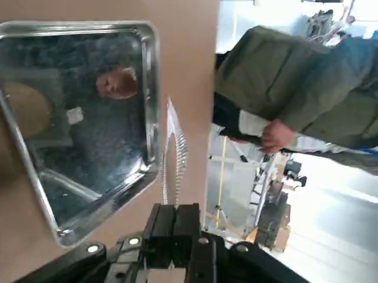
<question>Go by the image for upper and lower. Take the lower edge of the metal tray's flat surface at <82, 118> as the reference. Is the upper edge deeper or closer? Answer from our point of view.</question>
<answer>Closer.</answer>
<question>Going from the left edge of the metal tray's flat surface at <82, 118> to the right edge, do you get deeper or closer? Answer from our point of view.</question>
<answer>Deeper.</answer>
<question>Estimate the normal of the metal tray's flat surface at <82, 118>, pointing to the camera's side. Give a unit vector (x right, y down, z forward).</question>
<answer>(0.84, 0.28, -0.45)</answer>
